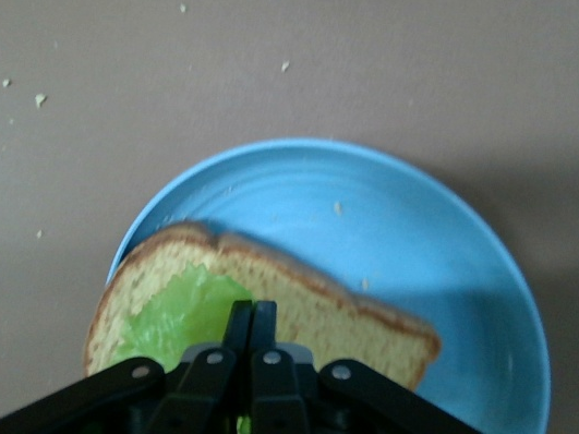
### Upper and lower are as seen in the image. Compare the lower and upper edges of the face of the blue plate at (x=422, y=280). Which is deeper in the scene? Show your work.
Normal (right, down, forward): (-0.32, 0.19, -0.93)
Result: The lower edge

